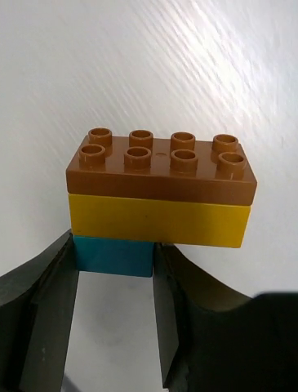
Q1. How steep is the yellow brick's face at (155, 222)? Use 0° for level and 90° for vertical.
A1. 21 degrees

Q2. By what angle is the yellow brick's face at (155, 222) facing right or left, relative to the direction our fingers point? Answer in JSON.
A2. {"direction": "left", "degrees": 5}

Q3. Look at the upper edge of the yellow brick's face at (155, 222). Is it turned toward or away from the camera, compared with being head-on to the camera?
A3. toward

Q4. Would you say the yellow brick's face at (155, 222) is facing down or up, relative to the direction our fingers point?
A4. up

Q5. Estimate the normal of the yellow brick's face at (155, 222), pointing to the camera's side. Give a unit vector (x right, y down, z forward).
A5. x=-0.04, y=0.53, z=-0.85

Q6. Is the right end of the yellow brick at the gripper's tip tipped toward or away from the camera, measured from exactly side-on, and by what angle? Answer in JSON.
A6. {"direction": "away", "degrees": 2}

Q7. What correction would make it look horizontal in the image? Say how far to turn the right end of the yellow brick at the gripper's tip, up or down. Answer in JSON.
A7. {"turn": "up", "degrees": 5}

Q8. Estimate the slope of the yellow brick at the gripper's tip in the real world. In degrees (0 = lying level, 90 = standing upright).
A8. 5 degrees

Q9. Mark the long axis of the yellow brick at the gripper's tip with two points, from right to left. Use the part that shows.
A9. (248, 229) and (67, 214)

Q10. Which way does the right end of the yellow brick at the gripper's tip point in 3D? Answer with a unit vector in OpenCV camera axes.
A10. x=1.00, y=0.08, z=0.00

